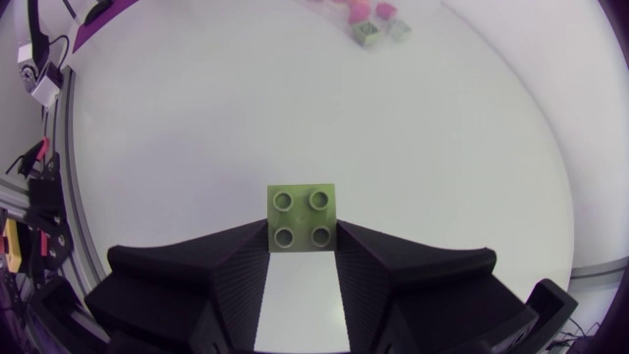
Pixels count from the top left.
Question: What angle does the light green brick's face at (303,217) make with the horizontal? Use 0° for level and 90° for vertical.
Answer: 8 deg

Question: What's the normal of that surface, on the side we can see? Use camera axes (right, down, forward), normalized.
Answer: x=0.04, y=-0.15, z=-0.99

